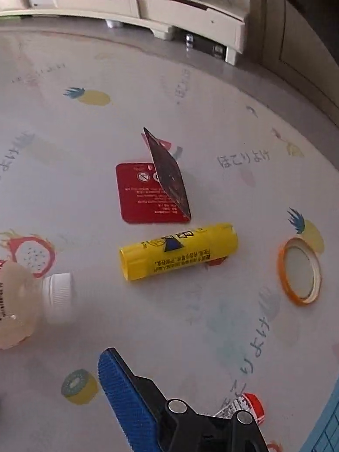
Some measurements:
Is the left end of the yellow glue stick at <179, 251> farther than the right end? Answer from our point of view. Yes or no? no
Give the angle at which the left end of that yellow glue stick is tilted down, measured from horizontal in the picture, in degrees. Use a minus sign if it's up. 15
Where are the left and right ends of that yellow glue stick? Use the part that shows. <120, 266> and <237, 235>
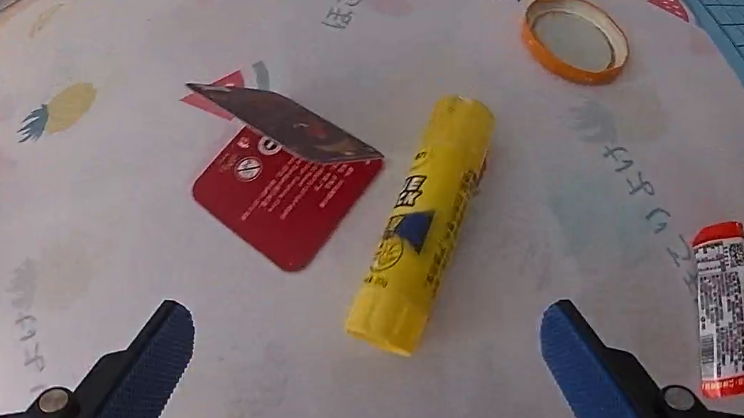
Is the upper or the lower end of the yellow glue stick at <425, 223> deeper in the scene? the upper end
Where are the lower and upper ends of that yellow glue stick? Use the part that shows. <376, 346> and <471, 98>
